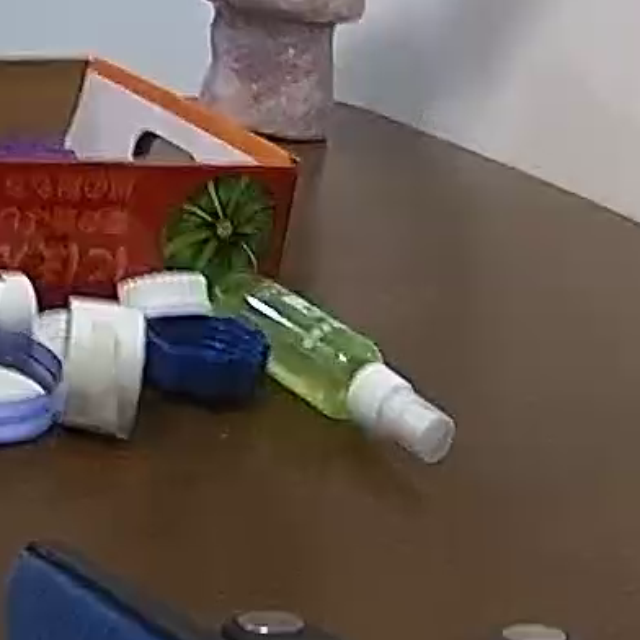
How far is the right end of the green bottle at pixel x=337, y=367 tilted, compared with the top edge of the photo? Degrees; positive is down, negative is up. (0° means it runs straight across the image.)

39

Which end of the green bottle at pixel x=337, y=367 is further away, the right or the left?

left

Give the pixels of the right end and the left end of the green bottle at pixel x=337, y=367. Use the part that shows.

x=444, y=457 and x=227, y=279

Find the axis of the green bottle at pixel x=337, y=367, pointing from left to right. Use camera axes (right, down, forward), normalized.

[0.65, 0.47, -0.60]

